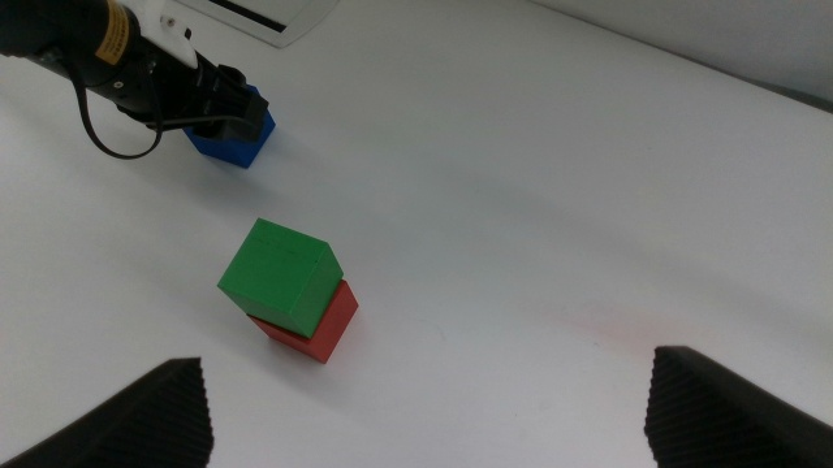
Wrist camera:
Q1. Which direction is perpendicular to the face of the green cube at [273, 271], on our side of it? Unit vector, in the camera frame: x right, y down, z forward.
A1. [-0.06, -0.43, -0.90]

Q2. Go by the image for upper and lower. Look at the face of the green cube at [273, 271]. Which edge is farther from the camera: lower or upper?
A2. the upper edge

